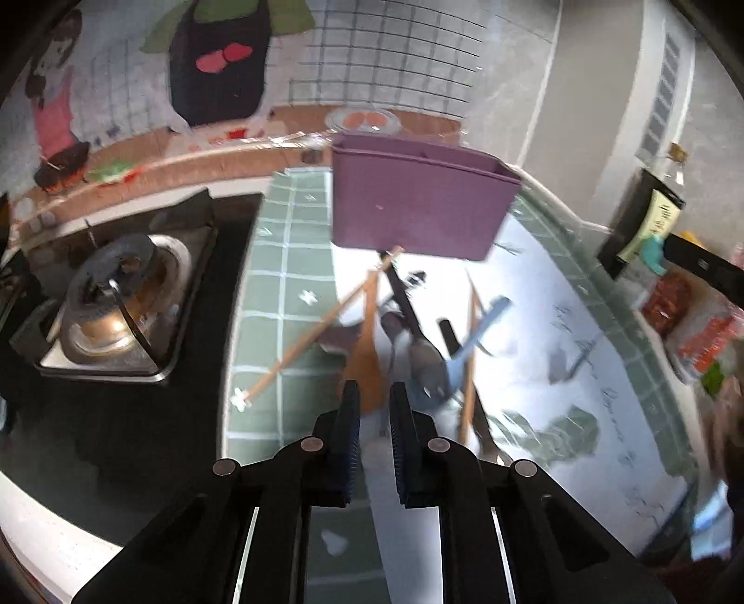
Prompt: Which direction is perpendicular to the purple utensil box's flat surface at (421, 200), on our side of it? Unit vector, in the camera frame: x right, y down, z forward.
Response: [-0.01, 0.75, -0.66]

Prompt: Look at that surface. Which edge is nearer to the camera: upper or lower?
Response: the upper edge

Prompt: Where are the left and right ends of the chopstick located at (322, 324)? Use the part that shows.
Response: (245, 401) and (402, 249)

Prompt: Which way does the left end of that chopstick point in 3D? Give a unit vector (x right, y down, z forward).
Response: [-0.54, 0.56, -0.63]

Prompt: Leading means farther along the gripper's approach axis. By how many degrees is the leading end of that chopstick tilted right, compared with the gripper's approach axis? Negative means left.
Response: 36

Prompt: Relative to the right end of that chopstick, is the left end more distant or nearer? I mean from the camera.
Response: nearer

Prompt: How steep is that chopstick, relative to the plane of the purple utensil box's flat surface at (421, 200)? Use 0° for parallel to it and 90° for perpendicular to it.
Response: 58°

